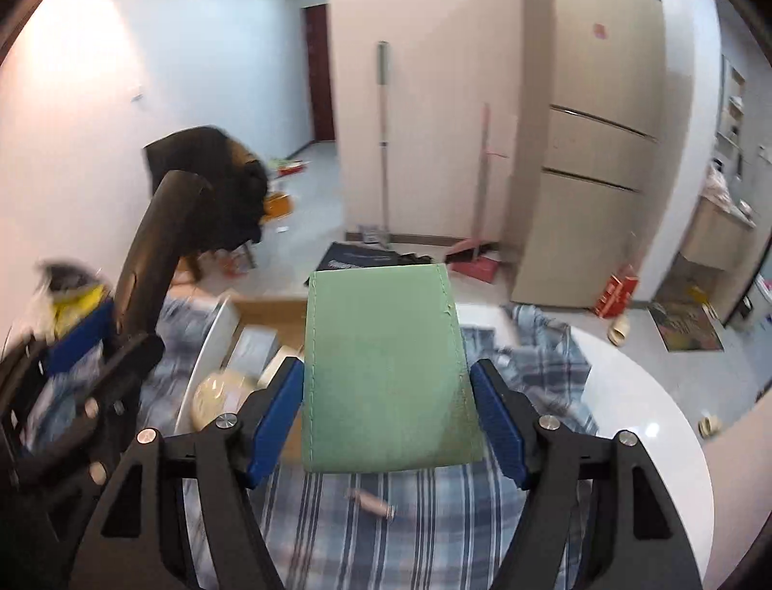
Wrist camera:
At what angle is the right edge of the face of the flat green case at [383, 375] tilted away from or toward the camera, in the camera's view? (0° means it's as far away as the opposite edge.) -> 3° toward the camera.
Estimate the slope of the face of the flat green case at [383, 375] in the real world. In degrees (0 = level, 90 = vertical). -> 17°.
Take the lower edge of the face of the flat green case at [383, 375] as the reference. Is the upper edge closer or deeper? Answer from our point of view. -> Deeper.
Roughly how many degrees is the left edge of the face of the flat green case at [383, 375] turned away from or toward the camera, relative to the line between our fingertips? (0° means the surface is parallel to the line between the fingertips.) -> 3° away from the camera.
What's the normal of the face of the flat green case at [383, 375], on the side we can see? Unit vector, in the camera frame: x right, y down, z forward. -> x=-0.04, y=-0.52, z=-0.86
